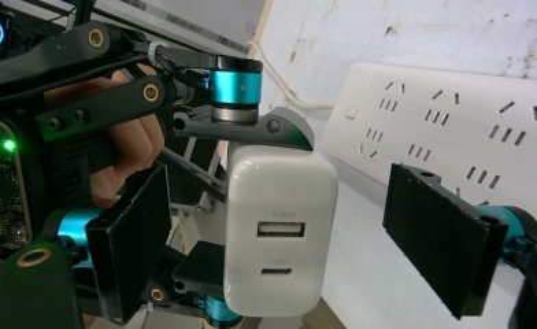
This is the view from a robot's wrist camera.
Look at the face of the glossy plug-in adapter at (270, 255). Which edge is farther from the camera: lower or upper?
lower
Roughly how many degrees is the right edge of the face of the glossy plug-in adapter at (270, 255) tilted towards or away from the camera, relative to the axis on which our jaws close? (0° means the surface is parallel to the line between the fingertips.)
1 degree towards
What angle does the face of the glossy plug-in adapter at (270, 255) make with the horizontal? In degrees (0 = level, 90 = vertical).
68 degrees
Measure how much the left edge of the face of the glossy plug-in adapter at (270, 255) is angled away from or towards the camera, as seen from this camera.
4 degrees towards
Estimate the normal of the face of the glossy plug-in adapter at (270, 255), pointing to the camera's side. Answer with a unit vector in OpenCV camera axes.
(0.06, 0.30, -0.95)
